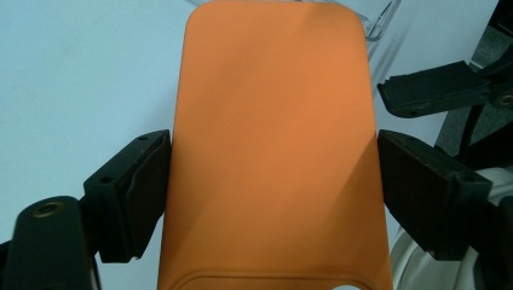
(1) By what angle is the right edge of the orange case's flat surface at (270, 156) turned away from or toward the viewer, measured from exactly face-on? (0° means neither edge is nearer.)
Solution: 4 degrees away from the viewer
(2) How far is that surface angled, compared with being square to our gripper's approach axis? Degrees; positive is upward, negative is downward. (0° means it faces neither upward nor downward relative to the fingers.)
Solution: 34
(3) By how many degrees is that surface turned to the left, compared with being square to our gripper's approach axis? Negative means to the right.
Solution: -1
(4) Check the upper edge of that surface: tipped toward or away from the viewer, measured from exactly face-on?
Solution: away from the viewer
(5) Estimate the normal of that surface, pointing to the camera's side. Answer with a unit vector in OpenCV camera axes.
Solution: [0.02, -0.28, -0.96]
